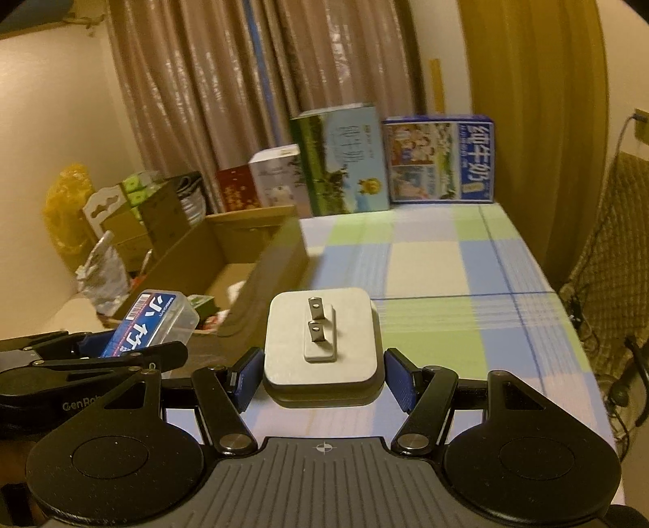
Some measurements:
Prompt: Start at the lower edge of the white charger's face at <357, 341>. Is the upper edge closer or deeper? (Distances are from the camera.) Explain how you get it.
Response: Normal (right, down, forward): [-0.12, -0.69, -0.72]
Result: Deeper

